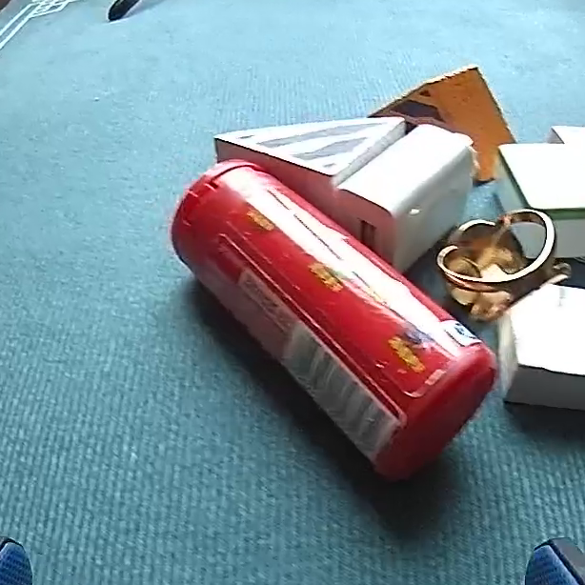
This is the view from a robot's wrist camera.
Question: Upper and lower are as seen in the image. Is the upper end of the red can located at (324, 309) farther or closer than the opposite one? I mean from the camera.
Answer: farther

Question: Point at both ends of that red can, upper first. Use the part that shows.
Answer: (194, 182) and (451, 440)

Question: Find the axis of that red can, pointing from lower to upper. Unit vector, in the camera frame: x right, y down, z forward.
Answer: [-0.58, -0.60, 0.55]

